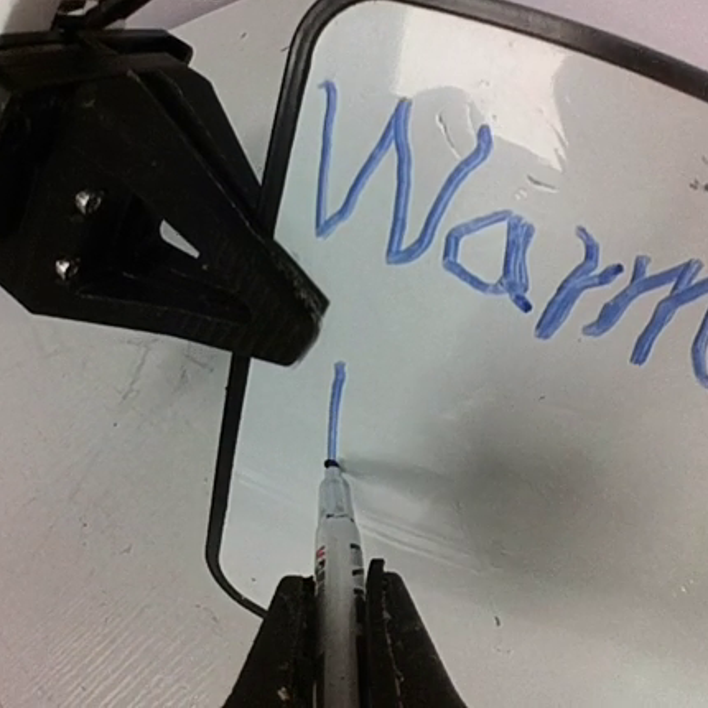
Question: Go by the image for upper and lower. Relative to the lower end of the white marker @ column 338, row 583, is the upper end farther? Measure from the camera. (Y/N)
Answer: Y

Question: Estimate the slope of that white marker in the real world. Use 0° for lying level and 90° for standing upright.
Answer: 45 degrees.

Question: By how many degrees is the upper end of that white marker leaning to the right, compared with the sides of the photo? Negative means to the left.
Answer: -1

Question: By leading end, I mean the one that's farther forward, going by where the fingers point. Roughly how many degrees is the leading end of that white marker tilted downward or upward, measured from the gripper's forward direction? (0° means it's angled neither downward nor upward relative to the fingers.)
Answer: Down by 18 degrees.

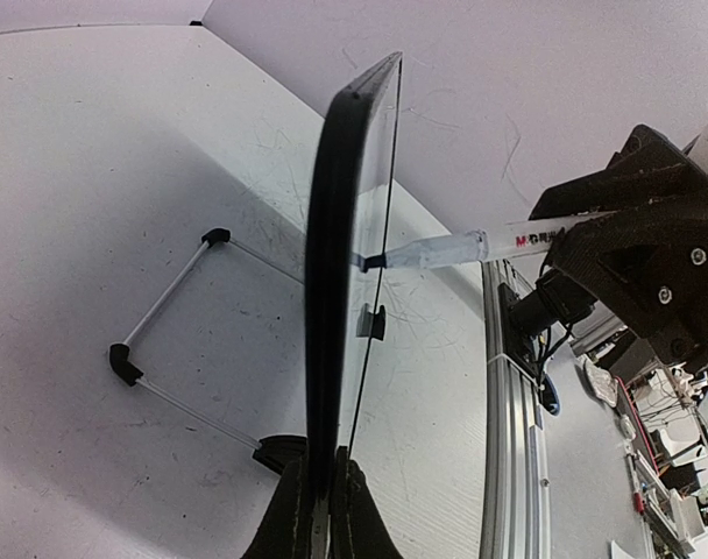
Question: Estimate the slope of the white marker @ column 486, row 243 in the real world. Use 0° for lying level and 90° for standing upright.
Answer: 46 degrees.

